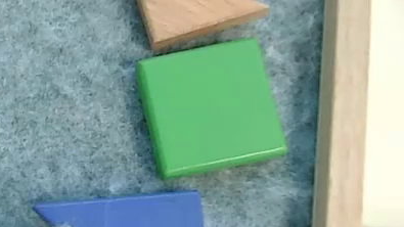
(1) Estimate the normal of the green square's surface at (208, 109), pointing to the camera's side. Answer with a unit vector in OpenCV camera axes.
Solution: [0.22, -0.30, -0.93]
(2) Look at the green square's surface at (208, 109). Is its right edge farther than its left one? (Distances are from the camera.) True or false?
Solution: true
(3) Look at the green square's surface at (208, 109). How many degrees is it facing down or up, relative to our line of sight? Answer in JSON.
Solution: {"direction": "up", "degrees": 18}
